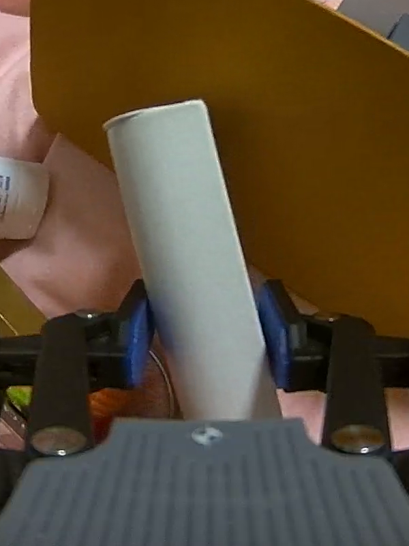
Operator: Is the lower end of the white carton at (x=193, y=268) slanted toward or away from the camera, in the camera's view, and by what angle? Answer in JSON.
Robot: {"direction": "away", "degrees": 9}
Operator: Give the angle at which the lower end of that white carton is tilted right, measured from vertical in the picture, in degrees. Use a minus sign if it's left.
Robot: 14
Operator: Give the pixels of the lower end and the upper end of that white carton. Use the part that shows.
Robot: (x=234, y=429) and (x=154, y=106)
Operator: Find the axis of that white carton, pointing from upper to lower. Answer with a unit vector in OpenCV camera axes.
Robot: (0.23, 0.96, 0.15)
